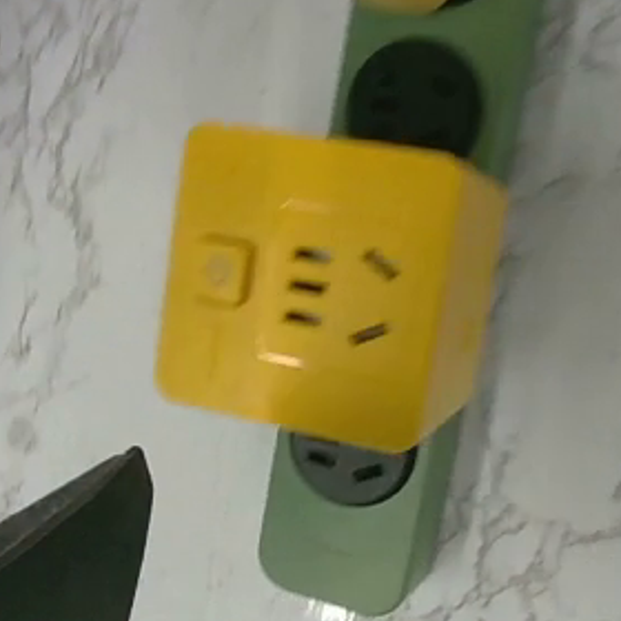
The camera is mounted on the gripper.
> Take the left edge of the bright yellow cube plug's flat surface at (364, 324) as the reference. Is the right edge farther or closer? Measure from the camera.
Closer.
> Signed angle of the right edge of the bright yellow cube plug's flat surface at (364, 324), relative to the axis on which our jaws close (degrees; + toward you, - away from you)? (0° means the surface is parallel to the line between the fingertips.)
15
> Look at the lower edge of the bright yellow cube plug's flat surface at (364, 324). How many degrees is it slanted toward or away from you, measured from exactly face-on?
4° away.
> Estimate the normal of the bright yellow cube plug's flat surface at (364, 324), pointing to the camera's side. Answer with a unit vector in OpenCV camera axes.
x=-0.35, y=0.05, z=-0.93
